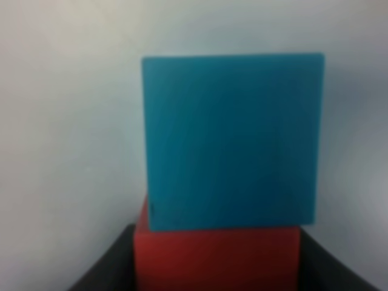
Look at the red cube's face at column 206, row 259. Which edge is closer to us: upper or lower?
the upper edge
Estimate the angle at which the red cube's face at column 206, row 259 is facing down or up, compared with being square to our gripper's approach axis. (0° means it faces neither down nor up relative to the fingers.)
9 degrees up
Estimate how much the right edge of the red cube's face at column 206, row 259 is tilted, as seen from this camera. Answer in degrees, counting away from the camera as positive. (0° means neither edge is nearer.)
4
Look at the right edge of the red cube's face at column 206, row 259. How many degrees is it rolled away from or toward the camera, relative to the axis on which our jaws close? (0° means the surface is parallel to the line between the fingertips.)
1 degree away from the camera
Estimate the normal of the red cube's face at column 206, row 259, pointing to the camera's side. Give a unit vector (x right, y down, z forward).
x=0.03, y=0.22, z=-0.97
